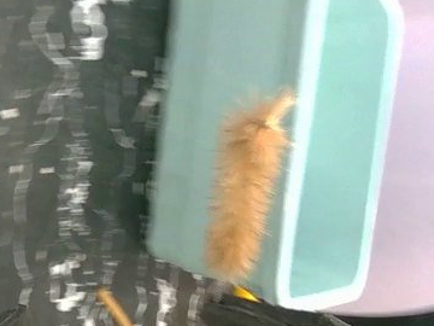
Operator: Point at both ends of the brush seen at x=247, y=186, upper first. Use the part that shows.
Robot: x=271, y=86 and x=225, y=281
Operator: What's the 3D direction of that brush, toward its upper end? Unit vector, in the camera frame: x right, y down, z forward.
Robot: x=0.15, y=-0.84, z=-0.52
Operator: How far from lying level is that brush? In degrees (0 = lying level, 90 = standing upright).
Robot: 21°
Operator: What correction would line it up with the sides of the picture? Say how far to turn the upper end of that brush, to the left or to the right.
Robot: turn it to the left by 13°
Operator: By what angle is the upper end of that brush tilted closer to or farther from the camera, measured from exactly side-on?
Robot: closer to the camera by 34°
